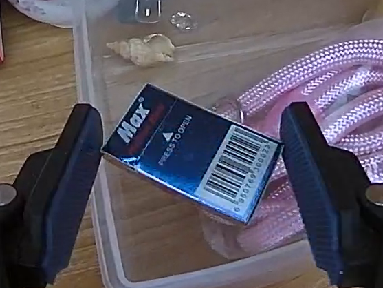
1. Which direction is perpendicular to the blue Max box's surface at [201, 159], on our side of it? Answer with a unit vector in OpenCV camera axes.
(0.01, -0.33, -0.94)
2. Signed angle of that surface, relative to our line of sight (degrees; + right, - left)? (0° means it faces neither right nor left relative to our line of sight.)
2
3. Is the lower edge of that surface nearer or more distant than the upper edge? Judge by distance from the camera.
Nearer.
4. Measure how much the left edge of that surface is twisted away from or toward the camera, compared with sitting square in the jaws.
0 deg.
